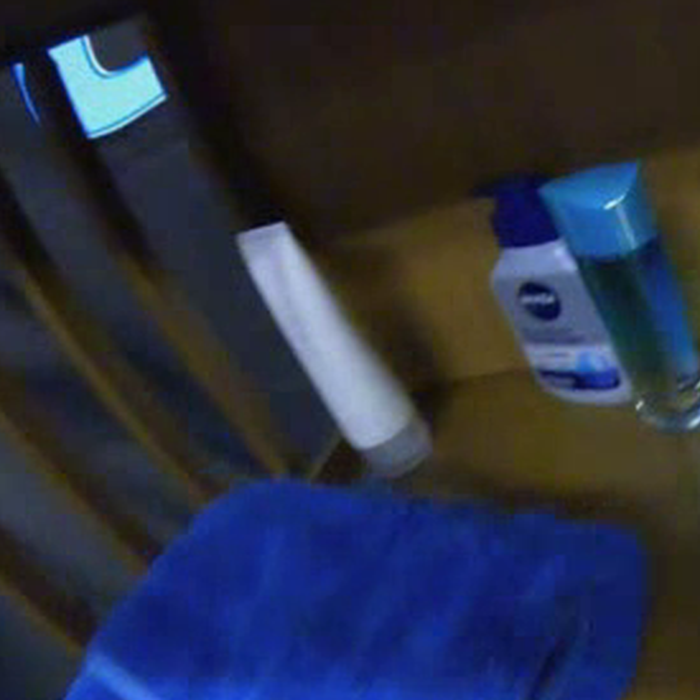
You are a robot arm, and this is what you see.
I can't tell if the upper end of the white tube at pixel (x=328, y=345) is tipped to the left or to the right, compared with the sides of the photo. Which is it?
Left
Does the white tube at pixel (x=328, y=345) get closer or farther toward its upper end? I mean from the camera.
Closer
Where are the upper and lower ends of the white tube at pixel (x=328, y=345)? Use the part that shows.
(x=253, y=225) and (x=412, y=467)
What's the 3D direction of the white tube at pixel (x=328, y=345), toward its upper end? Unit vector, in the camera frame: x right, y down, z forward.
(-0.49, -0.79, -0.37)
